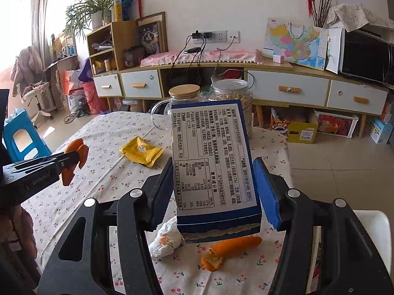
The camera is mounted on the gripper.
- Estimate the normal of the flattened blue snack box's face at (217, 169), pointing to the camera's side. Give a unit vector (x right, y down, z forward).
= x=-0.08, y=-0.35, z=-0.94
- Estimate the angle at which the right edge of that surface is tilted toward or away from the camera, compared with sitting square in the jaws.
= Away from the camera by 1°
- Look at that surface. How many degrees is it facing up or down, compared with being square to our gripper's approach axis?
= Up by 44°
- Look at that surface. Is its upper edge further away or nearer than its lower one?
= Further away
